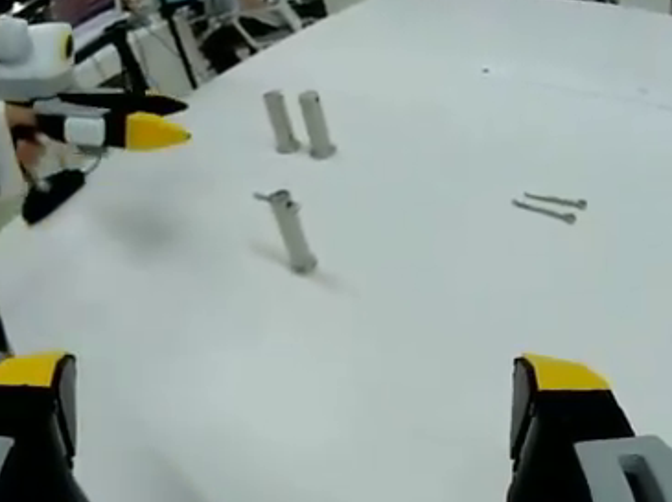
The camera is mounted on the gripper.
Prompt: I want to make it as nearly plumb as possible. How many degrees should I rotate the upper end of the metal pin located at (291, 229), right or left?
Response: 0°

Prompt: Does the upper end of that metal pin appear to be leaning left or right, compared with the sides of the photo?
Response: left

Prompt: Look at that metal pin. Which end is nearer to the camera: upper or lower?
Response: the upper end

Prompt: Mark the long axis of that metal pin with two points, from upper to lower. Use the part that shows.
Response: (276, 187) and (306, 272)

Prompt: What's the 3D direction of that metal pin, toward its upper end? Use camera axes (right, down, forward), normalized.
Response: [-0.18, -0.70, -0.69]

